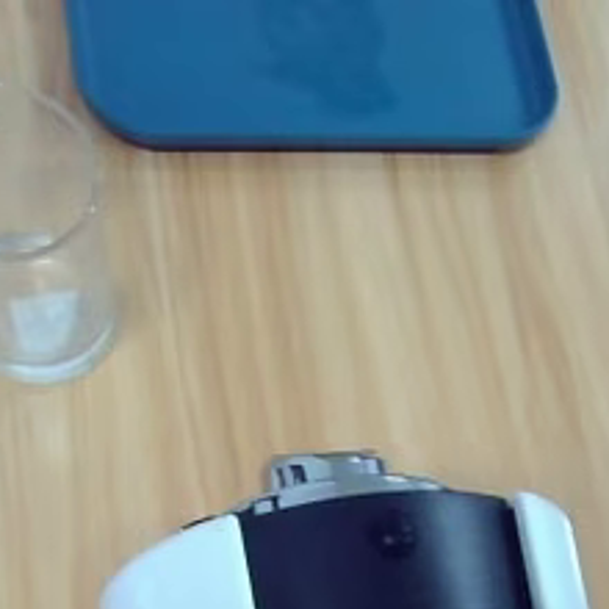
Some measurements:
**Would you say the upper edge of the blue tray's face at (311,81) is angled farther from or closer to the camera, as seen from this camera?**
farther from the camera

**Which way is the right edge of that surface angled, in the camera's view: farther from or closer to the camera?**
farther from the camera

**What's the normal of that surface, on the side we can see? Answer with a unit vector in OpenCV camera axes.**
x=0.12, y=-0.57, z=-0.82

